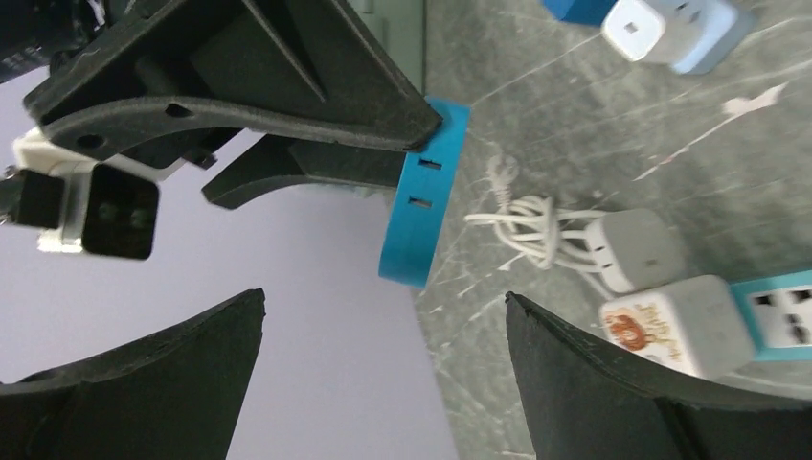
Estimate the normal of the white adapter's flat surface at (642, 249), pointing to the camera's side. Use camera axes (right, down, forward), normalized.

[0.29, -0.35, -0.89]

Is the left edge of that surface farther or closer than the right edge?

Closer

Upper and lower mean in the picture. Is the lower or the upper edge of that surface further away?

The upper edge

